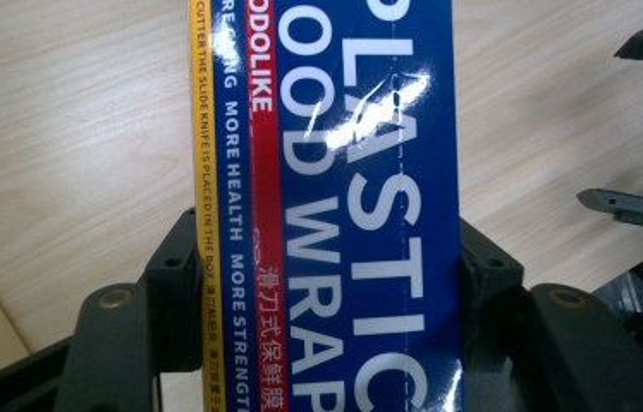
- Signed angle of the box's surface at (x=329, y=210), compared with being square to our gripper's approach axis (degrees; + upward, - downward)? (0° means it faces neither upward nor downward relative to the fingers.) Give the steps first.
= Normal (right, down, forward): x=0.15, y=0.00, z=-0.99
Fingers: x=-0.11, y=-0.30, z=0.95
Result: 18
